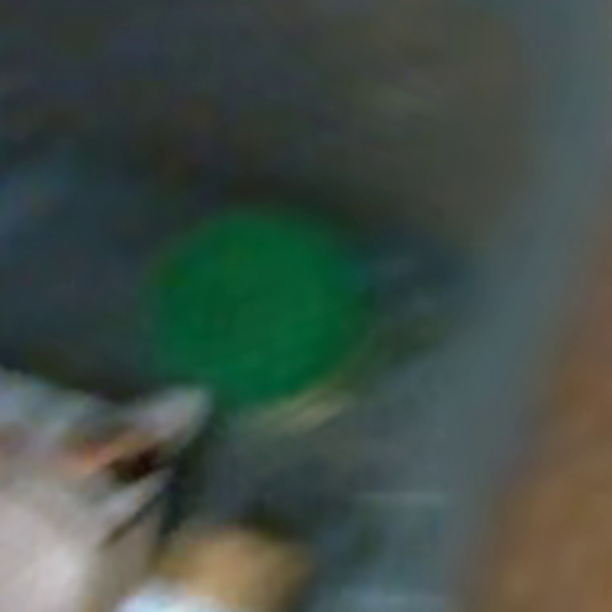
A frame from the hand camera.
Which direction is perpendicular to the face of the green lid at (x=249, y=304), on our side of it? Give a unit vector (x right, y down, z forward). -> [-0.21, -0.13, -0.97]
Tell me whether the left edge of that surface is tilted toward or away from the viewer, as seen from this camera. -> away from the viewer
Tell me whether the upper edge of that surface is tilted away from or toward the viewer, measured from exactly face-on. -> away from the viewer
